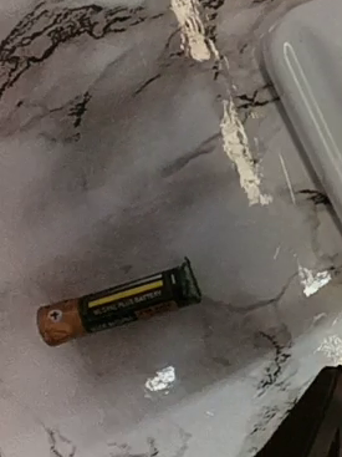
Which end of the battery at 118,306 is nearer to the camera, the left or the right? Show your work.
Ends: left 38,327; right 197,283
Axis, right to left (right, down, forward): x=-0.95, y=0.27, z=0.13
Result: Right
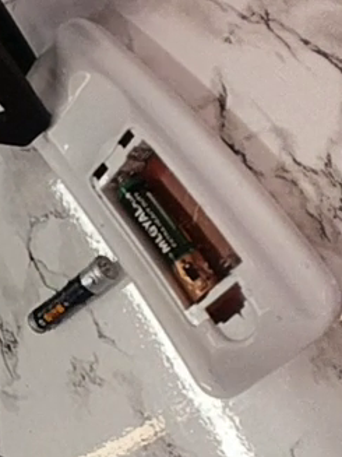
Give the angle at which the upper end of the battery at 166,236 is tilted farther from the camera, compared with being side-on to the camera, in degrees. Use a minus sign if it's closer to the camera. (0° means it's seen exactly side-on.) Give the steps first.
Ends: upper 122,180; lower 208,294
Axis, lower to upper (right, down, forward): x=-0.59, y=-0.74, z=0.31
Result: 18
